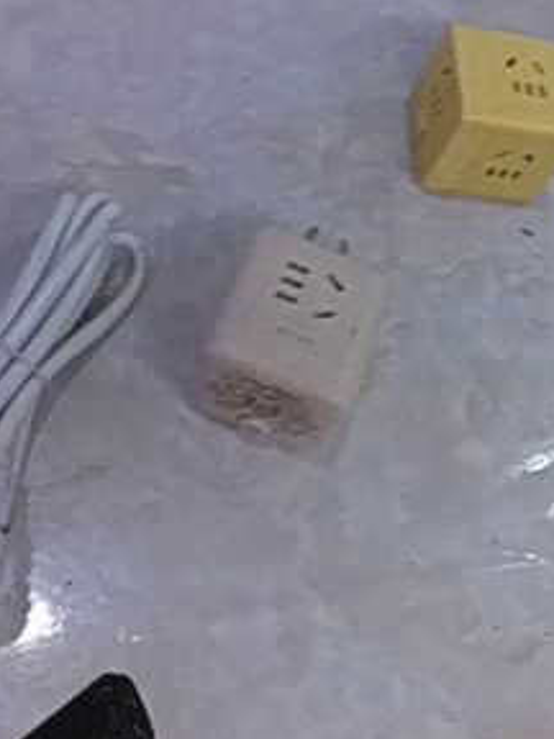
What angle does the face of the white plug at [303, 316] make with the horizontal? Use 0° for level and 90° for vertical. 1°
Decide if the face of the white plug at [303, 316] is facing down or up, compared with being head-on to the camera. up
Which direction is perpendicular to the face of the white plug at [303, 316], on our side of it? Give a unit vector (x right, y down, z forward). x=0.17, y=-0.38, z=-0.91
